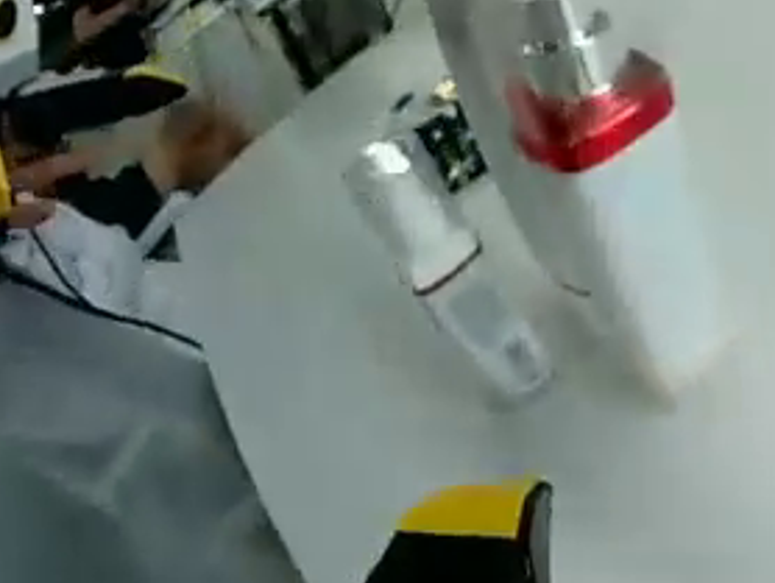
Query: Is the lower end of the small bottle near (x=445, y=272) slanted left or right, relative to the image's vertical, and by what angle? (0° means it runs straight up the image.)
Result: 35 degrees right
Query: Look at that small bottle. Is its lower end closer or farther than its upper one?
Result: farther
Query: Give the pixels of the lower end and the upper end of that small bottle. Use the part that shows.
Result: (x=537, y=390) and (x=364, y=147)
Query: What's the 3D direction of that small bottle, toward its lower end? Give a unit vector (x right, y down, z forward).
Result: x=0.56, y=0.66, z=0.50
